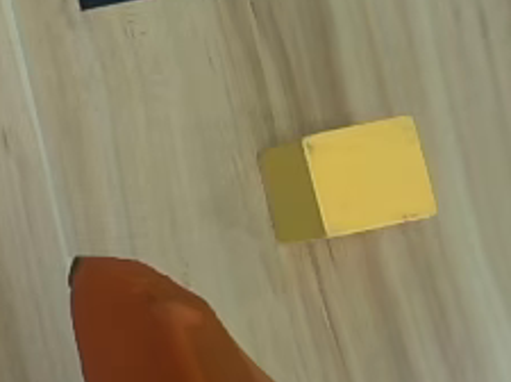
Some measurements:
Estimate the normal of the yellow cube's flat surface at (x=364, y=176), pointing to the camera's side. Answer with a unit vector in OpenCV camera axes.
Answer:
[0.35, -0.06, -0.93]
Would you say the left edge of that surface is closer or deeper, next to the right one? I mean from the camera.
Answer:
Closer.
